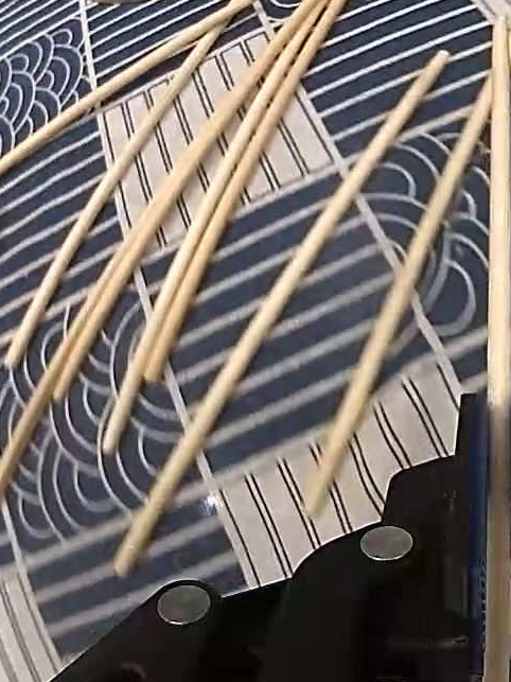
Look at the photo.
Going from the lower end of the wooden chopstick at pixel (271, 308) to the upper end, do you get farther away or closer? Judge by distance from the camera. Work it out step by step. Ends: upper (446, 51); lower (118, 574)
Axis, lower to upper (right, down, forward): (0.53, -0.84, 0.09)
Result: Farther away.
